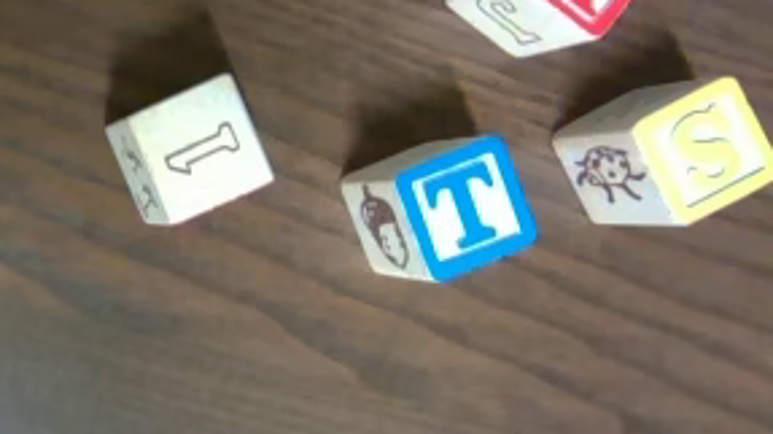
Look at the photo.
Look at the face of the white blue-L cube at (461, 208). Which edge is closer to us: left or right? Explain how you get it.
Normal (right, down, forward): x=0.46, y=0.01, z=-0.89
Result: Left
